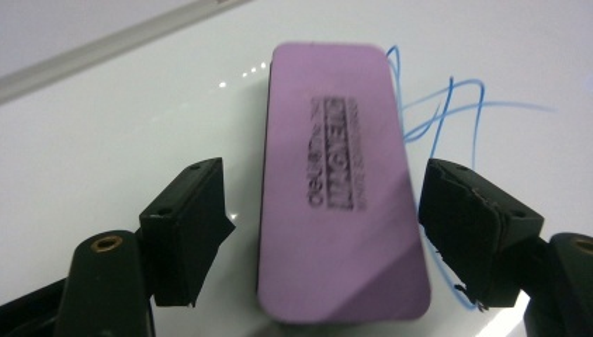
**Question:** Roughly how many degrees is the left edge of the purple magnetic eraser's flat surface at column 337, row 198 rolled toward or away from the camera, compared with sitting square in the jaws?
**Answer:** toward the camera by 3 degrees

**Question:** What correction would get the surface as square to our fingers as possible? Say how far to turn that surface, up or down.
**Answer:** turn it down by 43 degrees

